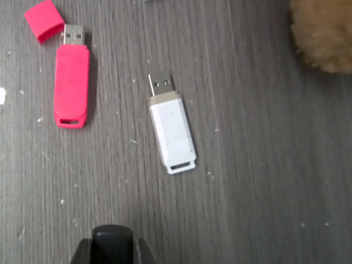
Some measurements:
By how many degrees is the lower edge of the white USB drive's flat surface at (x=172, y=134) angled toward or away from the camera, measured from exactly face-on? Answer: toward by 1°
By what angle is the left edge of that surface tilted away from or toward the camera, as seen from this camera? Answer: toward by 12°
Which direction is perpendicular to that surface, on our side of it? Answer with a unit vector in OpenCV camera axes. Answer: [0.21, -0.02, -0.98]
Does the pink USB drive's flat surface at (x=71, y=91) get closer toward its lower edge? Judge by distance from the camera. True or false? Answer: true
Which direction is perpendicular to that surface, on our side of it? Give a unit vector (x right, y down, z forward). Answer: [0.29, -0.08, -0.95]
